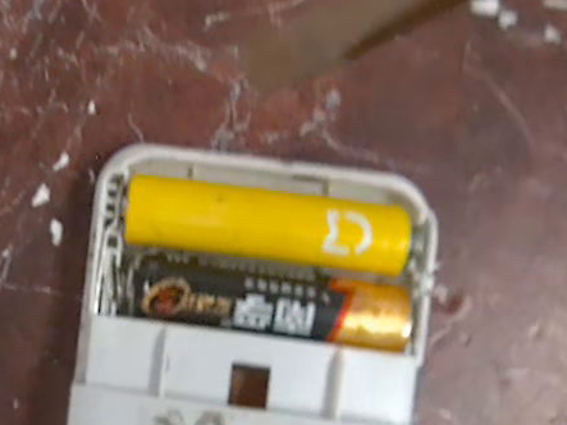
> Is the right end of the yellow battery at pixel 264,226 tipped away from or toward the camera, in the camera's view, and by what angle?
7° away
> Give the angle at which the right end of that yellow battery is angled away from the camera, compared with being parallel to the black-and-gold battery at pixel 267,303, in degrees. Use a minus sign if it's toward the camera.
-1
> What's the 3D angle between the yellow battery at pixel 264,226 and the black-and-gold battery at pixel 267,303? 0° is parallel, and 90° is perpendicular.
2°
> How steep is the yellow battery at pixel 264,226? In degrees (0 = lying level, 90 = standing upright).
1°
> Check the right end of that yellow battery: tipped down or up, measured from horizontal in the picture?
Down
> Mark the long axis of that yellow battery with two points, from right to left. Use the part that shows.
410,249 and 126,204
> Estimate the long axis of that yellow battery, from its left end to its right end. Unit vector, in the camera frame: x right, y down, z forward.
(0.98, 0.16, 0.13)
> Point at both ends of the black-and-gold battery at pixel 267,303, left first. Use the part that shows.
129,283 and 412,323
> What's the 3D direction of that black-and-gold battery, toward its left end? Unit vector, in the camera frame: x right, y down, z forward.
(-0.98, -0.14, -0.15)
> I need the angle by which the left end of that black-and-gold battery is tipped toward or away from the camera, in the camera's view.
9° toward
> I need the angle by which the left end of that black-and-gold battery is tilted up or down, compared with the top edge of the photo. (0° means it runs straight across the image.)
8° up
